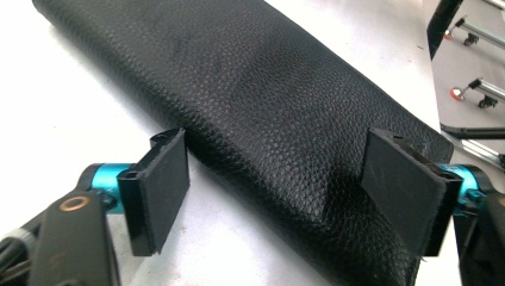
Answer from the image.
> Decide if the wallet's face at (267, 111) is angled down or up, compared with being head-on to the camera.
Up.
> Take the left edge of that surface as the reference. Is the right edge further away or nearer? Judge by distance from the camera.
Further away.
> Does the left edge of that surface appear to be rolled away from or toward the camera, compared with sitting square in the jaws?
Toward.
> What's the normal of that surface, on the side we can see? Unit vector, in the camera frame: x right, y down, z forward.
x=0.25, y=-0.46, z=-0.85
